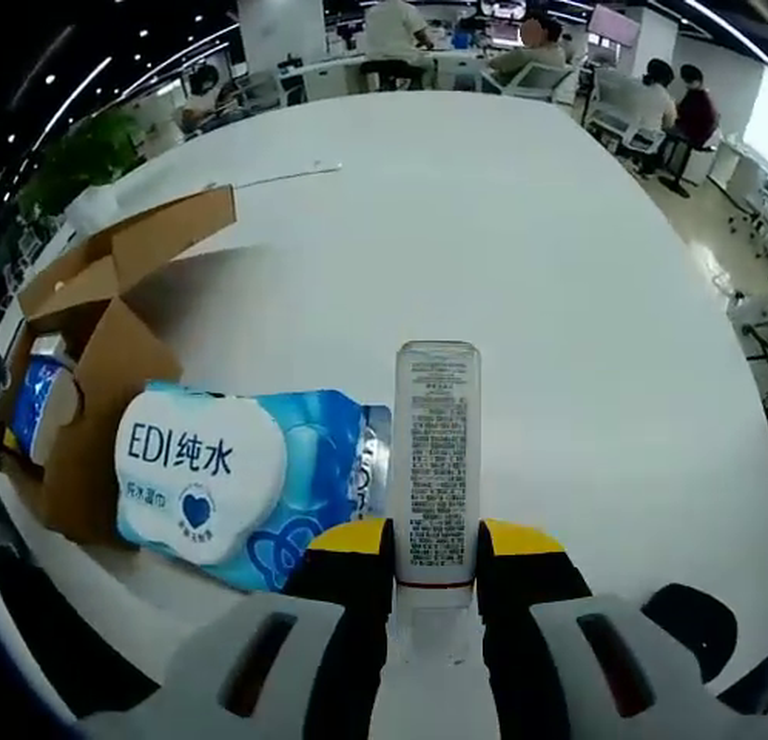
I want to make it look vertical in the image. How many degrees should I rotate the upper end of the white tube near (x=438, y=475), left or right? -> turn it left by 1°
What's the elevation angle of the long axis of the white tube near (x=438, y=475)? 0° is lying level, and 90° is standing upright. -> 20°
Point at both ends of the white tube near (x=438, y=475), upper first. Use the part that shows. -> (x=439, y=341) and (x=434, y=608)
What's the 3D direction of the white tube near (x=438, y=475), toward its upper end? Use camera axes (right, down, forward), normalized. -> [0.04, -0.98, 0.17]
